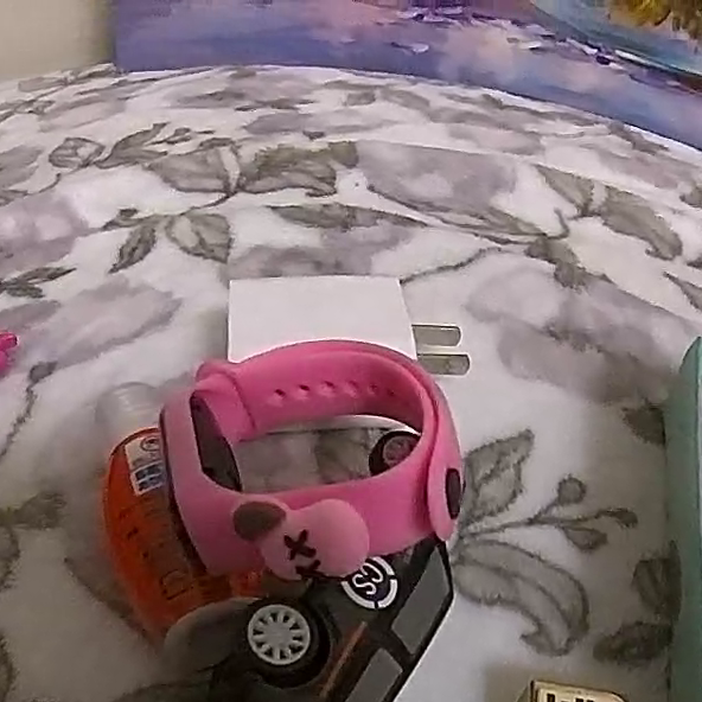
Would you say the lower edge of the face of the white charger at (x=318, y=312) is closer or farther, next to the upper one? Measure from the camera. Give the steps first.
Normal (right, down, forward): x=0.06, y=-0.78, z=-0.63
Result: closer

